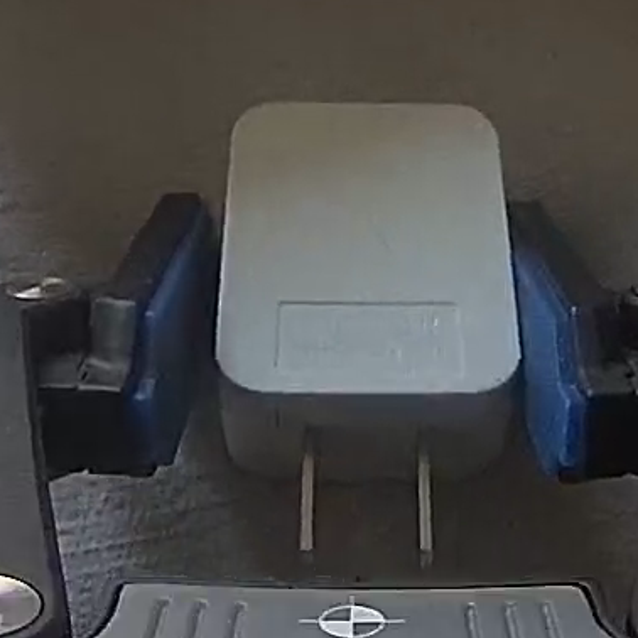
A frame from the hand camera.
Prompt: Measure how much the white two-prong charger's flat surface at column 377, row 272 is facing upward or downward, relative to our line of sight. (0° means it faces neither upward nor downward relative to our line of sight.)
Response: 35° upward

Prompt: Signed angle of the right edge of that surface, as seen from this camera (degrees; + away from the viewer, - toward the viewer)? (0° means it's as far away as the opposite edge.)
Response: 2

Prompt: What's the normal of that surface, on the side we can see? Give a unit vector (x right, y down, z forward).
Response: [0.00, -0.54, -0.84]

